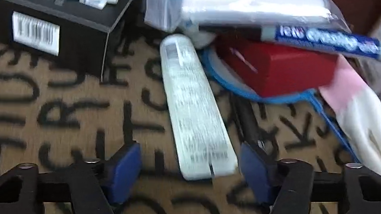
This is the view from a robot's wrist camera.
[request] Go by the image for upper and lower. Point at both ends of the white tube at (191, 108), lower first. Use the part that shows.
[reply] (209, 181) and (173, 34)
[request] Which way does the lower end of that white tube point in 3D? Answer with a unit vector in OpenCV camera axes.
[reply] x=0.22, y=0.87, z=-0.43
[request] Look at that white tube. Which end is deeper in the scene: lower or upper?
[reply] upper
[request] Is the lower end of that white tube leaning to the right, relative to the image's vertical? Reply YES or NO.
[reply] YES
